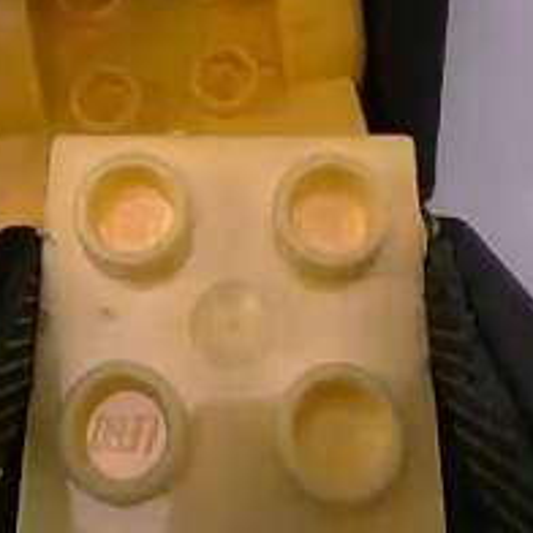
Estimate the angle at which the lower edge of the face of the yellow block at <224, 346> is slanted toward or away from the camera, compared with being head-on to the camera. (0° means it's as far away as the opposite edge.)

5 deg toward

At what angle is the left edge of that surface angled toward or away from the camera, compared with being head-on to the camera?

1 deg toward

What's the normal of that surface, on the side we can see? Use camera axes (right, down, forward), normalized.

(0.05, -0.16, -0.99)

